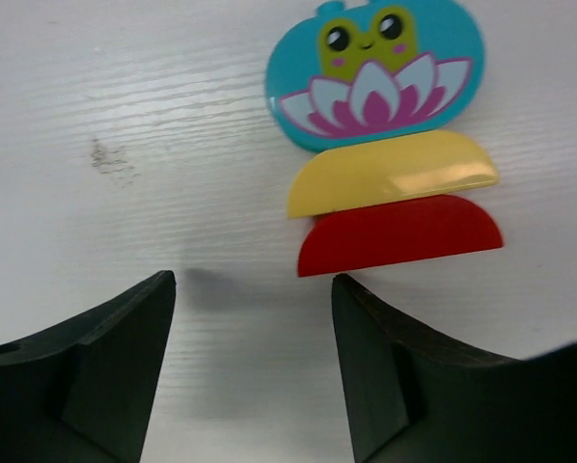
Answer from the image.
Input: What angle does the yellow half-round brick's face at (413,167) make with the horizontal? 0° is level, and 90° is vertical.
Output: 3°
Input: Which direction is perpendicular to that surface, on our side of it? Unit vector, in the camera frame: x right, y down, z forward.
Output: (-0.03, 0.11, -0.99)
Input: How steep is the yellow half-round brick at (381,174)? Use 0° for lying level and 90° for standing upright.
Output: 0°
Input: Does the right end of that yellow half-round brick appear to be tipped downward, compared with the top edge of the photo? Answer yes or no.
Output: no
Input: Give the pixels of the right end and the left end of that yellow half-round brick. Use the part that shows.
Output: (495,151) and (284,193)
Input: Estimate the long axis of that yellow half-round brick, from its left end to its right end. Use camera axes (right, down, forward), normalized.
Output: (0.98, -0.18, -0.08)
